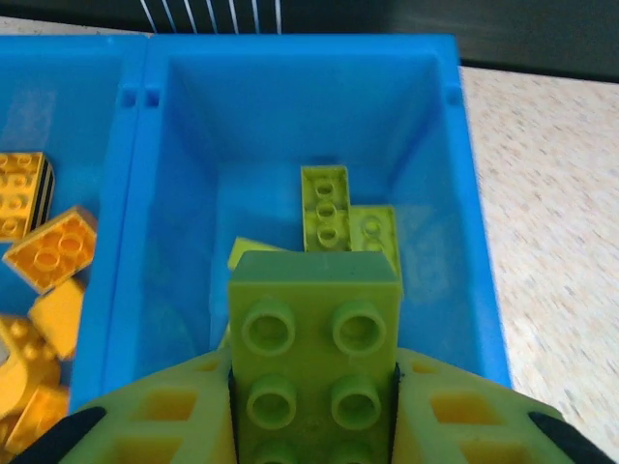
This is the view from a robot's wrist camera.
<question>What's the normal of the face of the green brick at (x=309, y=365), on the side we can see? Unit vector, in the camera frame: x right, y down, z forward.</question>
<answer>x=0.01, y=0.24, z=-0.97</answer>
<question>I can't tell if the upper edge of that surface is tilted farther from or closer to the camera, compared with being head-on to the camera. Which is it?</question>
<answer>closer to the camera</answer>
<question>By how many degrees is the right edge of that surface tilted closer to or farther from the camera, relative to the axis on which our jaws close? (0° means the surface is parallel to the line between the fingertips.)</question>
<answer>2° farther from the camera</answer>
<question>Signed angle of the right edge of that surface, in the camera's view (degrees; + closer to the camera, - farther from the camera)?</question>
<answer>-1</answer>
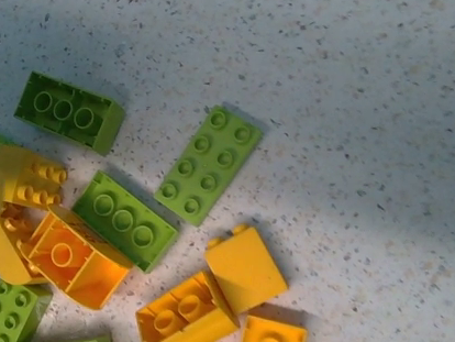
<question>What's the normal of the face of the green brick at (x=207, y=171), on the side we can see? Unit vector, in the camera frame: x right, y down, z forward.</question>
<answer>x=-0.18, y=-0.25, z=-0.95</answer>
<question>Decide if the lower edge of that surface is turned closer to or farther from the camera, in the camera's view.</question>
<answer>closer to the camera</answer>
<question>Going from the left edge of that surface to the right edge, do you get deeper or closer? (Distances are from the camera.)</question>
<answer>closer</answer>
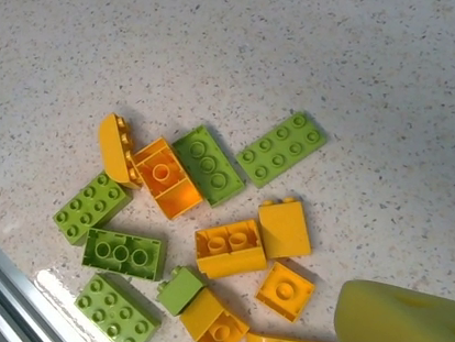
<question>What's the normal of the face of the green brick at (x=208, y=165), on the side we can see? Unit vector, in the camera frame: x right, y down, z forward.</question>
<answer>x=-0.09, y=-0.23, z=-0.97</answer>
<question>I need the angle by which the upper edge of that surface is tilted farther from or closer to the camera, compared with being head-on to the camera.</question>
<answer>14° farther from the camera</answer>
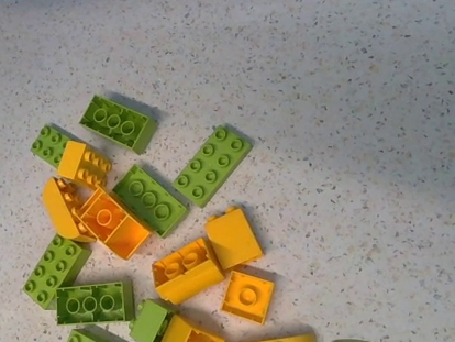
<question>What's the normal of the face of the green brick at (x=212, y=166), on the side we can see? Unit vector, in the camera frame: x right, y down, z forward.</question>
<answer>x=-0.19, y=-0.29, z=-0.94</answer>
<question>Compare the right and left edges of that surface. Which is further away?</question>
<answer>the left edge</answer>
